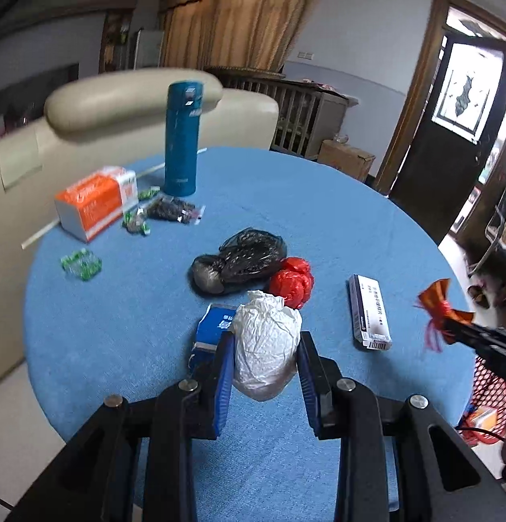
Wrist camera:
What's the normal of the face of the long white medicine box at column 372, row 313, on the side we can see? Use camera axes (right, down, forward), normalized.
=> [0.14, -0.73, -0.67]
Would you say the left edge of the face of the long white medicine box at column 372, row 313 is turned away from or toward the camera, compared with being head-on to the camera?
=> Toward
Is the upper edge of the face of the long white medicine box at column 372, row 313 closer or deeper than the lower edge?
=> Deeper
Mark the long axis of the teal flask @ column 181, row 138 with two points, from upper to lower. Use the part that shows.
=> column 184, row 81 and column 181, row 197
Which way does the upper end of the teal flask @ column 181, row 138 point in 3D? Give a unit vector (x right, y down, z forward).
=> [0.14, -0.70, -0.70]
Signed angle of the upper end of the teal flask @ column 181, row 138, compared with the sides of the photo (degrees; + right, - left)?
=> 2
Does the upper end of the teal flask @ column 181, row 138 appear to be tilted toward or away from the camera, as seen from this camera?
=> Toward
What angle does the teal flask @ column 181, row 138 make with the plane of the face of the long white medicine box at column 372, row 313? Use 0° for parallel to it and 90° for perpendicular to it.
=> 88 degrees
